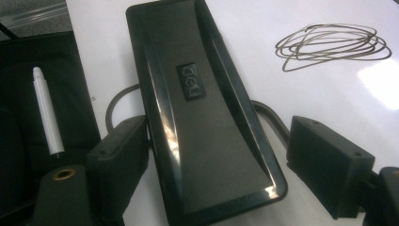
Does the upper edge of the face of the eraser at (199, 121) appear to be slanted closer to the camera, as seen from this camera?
No

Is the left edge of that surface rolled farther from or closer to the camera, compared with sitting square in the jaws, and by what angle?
0°

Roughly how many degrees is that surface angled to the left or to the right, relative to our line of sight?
0°

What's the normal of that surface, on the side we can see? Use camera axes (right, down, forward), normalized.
[0.01, -0.41, -0.91]

